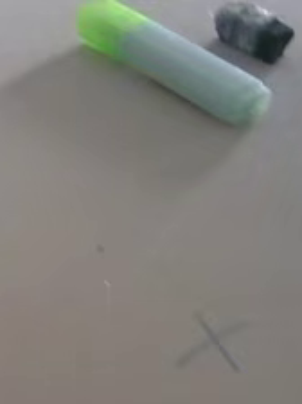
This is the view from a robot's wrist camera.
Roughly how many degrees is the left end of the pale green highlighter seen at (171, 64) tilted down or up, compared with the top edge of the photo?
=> 26° up.
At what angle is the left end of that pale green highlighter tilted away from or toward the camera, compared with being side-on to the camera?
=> 30° away from the camera.
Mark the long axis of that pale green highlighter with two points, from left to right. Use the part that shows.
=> (76, 18) and (266, 110)
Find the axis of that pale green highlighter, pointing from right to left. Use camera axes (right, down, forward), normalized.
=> [-0.77, -0.46, 0.44]
